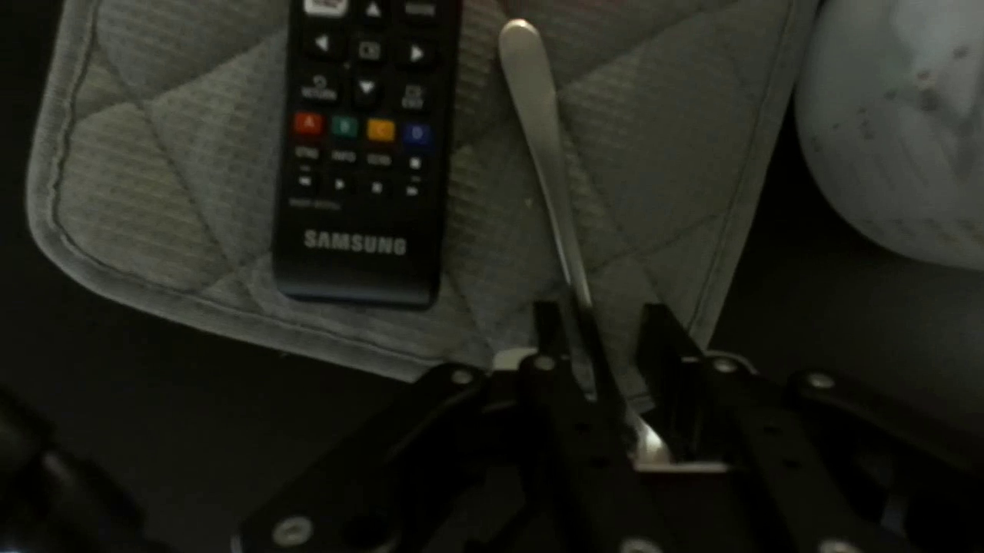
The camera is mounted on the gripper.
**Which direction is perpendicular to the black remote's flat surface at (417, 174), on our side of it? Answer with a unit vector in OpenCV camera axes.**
[0.03, 0.06, -1.00]

